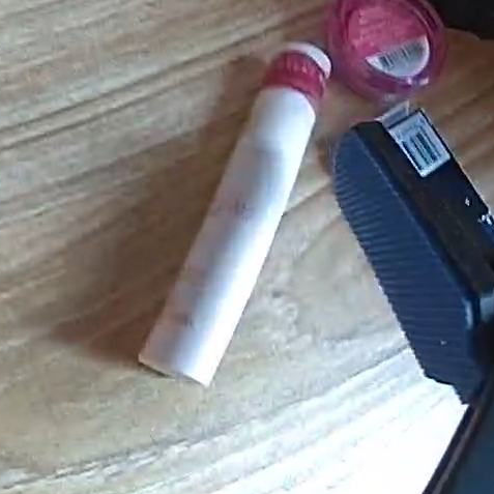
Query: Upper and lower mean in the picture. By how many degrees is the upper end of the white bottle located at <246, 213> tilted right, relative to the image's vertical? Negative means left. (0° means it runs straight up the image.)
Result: 23
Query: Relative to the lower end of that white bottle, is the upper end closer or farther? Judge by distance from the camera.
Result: farther
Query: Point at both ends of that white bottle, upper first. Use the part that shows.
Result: <309, 45> and <171, 376>
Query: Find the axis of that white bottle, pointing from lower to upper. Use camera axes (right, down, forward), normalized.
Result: [0.35, -0.90, 0.27]
